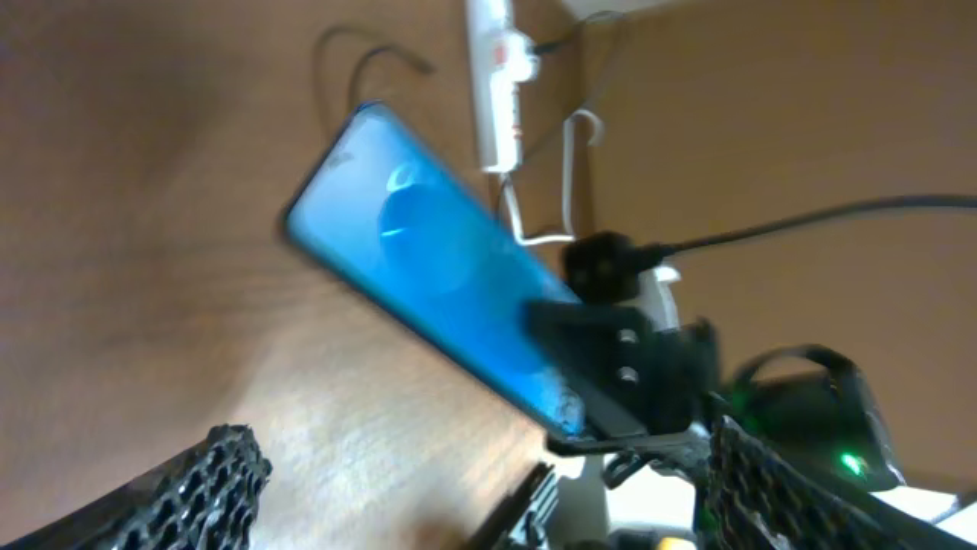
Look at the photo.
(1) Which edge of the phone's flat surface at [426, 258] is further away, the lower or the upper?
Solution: upper
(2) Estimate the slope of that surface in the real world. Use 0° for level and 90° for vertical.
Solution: 21 degrees
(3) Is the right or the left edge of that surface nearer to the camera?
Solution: left
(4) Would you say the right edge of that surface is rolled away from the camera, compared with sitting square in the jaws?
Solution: yes
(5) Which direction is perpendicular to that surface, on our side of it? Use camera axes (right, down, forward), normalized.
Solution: x=0.71, y=-0.30, z=-0.63
